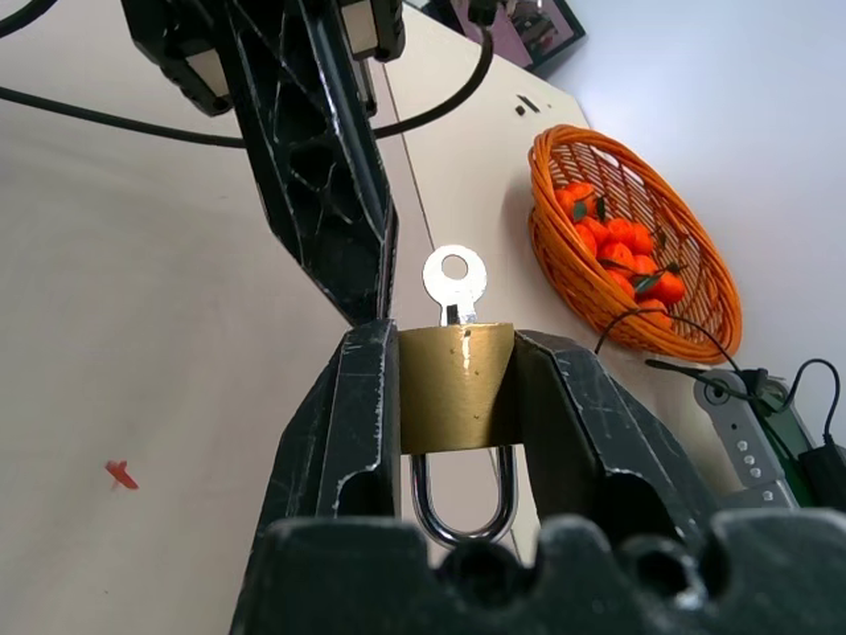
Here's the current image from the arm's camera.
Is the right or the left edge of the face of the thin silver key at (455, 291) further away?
right
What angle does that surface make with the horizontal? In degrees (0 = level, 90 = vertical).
39°
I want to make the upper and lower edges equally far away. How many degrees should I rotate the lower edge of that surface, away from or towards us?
turn it 1° towards us
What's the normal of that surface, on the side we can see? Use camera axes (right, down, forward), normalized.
(0.26, 0.06, -0.96)
